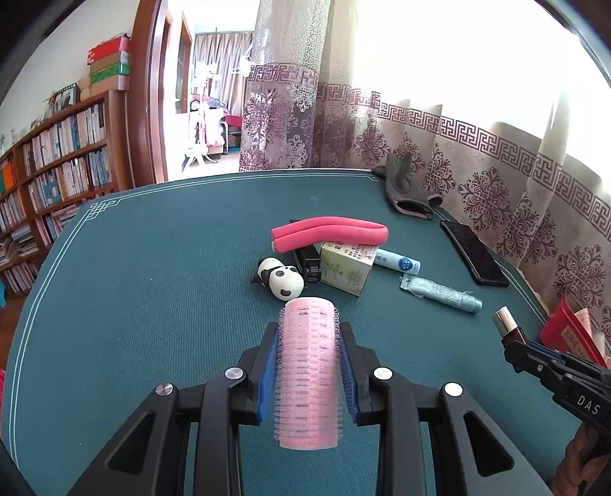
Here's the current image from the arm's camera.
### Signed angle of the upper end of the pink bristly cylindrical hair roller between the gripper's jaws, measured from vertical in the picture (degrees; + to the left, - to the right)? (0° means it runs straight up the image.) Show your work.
Ends: upper column 313, row 297; lower column 304, row 450
Result: -3

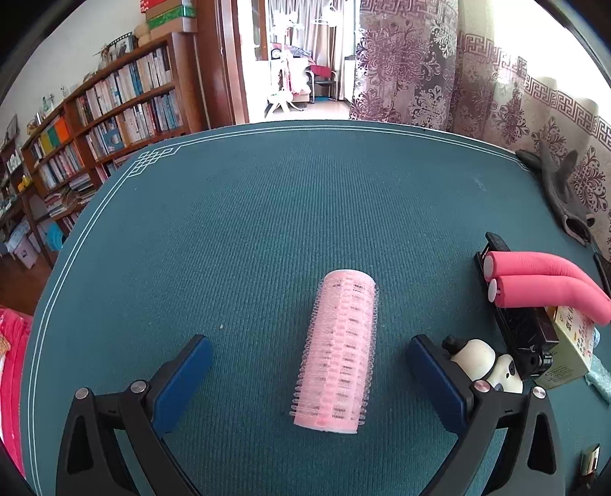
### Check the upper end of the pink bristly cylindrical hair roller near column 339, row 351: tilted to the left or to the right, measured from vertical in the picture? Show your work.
Ends: upper column 351, row 269; lower column 322, row 431
Result: Right

